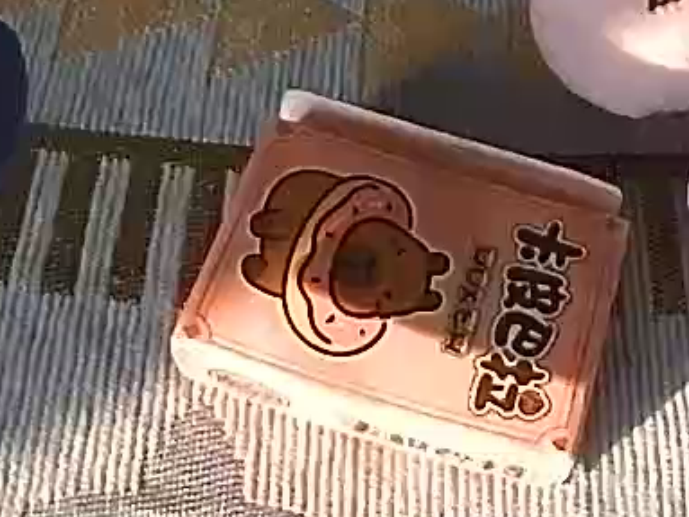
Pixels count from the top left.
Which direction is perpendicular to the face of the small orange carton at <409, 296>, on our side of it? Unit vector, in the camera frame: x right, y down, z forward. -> x=0.05, y=-0.39, z=-0.92
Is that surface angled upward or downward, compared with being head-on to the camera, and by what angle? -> up by 21°
